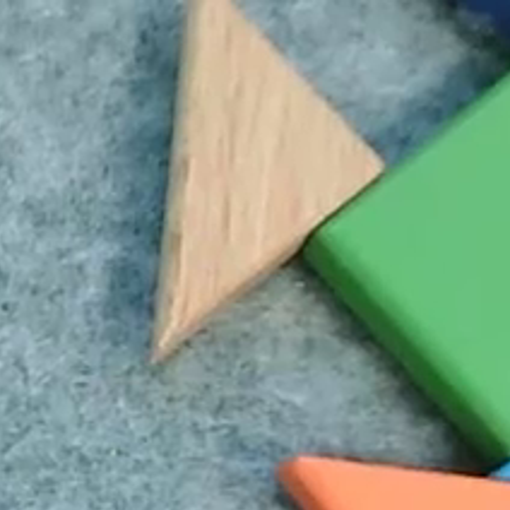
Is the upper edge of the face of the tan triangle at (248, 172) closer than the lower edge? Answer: No.
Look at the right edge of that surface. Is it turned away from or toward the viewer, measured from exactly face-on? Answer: Away.
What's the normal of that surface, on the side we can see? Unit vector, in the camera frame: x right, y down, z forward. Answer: x=0.18, y=-0.38, z=-0.91
